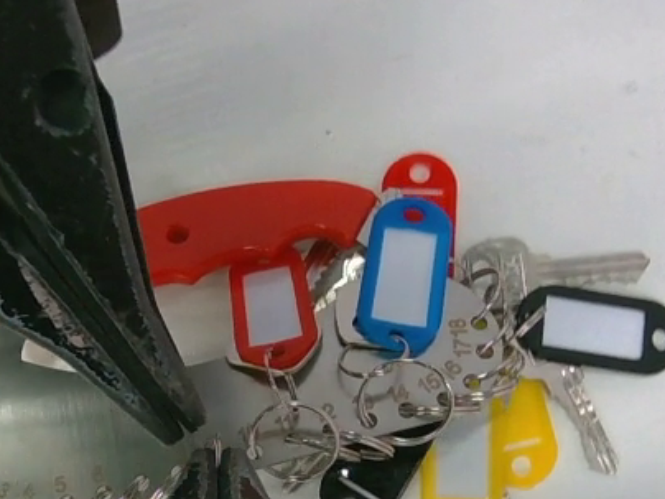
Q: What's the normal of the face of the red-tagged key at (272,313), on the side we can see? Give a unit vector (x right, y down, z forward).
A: (-0.03, -0.40, -0.91)
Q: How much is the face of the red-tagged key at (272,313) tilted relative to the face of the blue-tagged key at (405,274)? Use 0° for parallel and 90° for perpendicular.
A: 8 deg
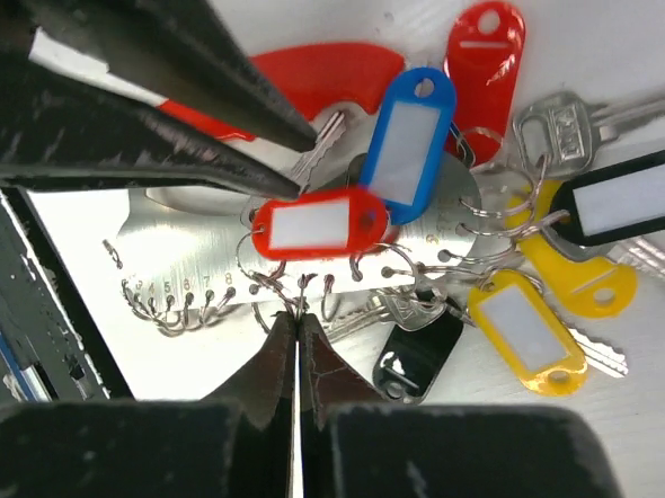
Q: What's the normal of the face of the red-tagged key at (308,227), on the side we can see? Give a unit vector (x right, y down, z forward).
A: (-0.36, -0.08, -0.93)
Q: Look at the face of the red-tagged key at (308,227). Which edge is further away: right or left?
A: left
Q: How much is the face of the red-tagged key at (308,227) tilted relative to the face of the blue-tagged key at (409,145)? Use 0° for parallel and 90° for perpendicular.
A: 10 deg
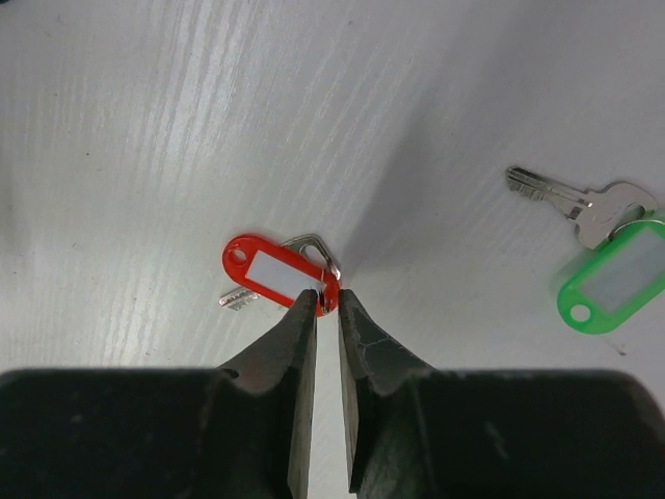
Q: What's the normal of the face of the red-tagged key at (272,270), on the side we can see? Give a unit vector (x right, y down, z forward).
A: (-0.07, 0.43, -0.90)
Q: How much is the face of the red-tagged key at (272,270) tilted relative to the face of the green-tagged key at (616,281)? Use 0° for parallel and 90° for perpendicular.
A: 26 deg
